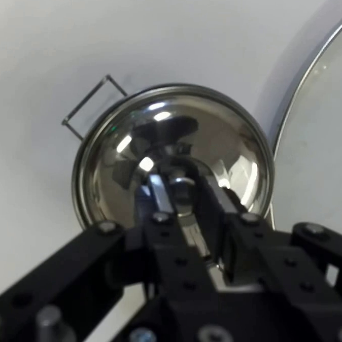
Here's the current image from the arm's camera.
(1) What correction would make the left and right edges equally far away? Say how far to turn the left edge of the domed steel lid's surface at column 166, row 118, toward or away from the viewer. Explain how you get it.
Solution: Normal (right, down, forward): [0.21, 0.24, -0.95]
Result: Turn it 11° away from the viewer.
